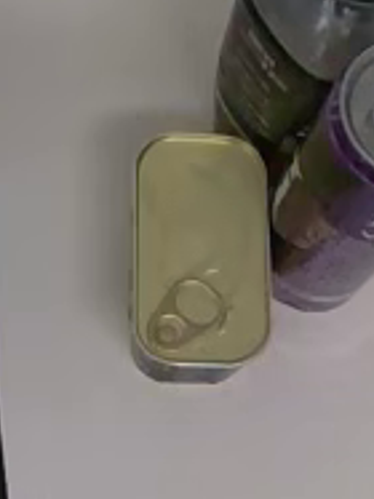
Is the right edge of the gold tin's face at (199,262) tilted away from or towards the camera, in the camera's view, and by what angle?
7 degrees away
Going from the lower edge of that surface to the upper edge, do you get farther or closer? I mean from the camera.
Farther
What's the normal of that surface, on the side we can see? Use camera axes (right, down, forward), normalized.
x=0.11, y=-0.29, z=-0.95
